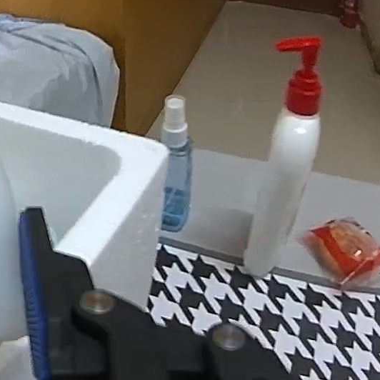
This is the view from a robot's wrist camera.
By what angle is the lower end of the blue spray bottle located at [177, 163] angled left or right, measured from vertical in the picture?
right by 1°

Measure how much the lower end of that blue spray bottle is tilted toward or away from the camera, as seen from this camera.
away from the camera by 34°

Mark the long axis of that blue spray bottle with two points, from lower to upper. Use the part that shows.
[177, 231] and [174, 95]

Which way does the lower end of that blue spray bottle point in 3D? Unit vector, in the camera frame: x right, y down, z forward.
(0.00, 0.81, 0.59)

